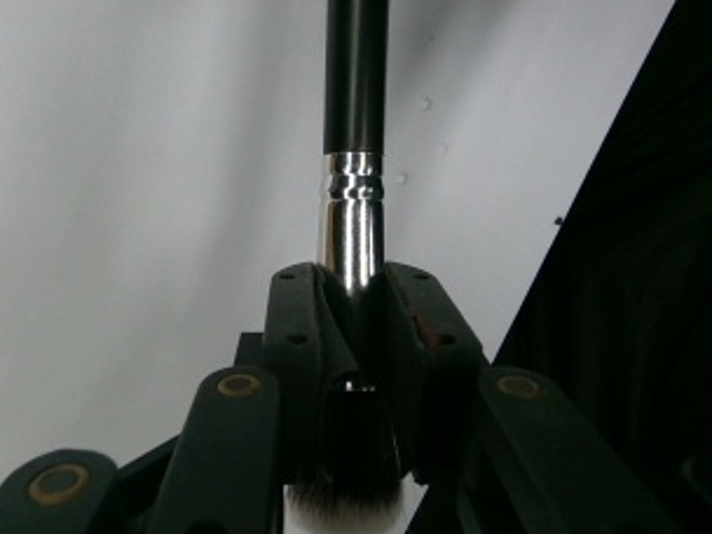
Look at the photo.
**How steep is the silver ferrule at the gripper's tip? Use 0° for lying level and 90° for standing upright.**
0 deg

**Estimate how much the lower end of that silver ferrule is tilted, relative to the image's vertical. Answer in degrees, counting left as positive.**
-3

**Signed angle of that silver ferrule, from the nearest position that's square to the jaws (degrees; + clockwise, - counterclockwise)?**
-4

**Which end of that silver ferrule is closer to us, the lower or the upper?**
The upper end

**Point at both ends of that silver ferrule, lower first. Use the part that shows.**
column 357, row 298 and column 350, row 152

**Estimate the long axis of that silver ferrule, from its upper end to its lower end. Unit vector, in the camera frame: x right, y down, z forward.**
[0.05, 0.97, 0.22]

